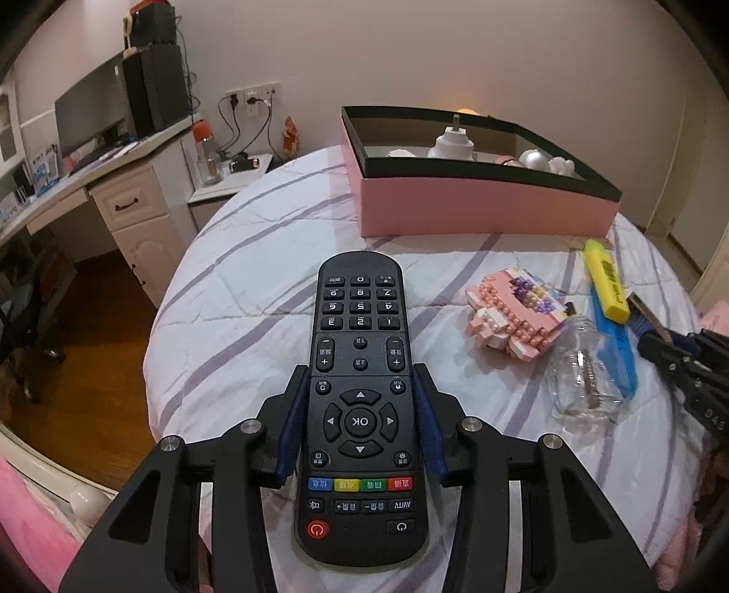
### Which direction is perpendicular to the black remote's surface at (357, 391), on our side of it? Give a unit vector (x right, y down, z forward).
x=0.02, y=-0.67, z=-0.74

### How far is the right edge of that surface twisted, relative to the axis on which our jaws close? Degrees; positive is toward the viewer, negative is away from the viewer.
1

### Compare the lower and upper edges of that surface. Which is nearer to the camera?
The lower edge

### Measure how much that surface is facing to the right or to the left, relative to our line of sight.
0°

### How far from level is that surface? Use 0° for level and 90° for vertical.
1°

